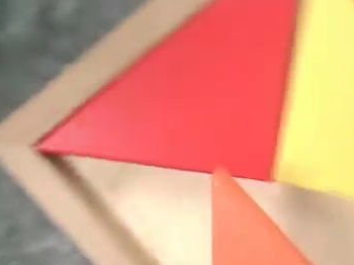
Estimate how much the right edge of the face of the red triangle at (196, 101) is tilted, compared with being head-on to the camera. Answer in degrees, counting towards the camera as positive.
3

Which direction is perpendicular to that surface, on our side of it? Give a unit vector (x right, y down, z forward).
(-0.10, 0.01, -1.00)

